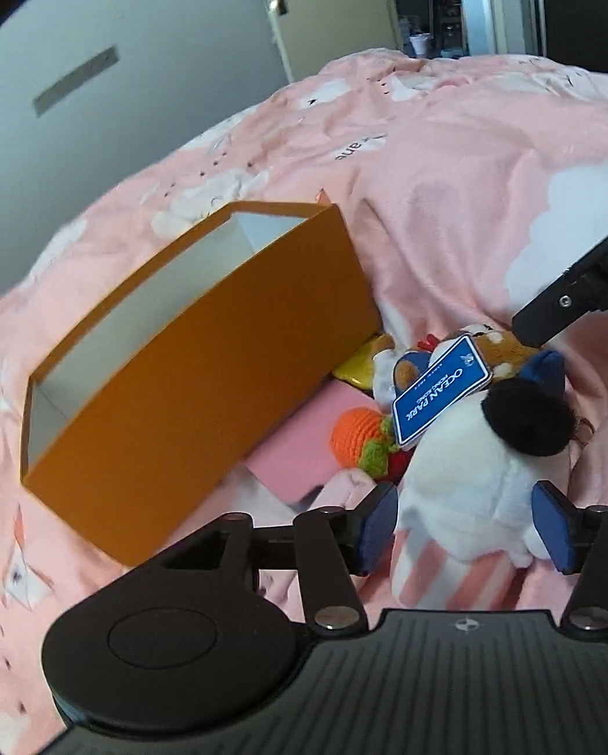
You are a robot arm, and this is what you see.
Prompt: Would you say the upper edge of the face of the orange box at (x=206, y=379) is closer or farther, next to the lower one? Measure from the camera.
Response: closer

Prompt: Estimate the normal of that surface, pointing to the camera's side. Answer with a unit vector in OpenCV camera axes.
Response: [0.49, 0.32, -0.81]

